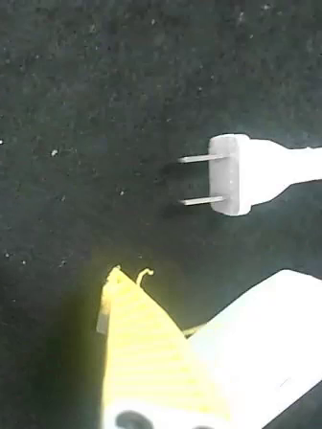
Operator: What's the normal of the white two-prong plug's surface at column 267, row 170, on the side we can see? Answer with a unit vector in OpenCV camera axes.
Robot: x=0.47, y=0.06, z=-0.88
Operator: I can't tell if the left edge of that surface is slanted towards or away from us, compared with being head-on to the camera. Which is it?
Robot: Towards us
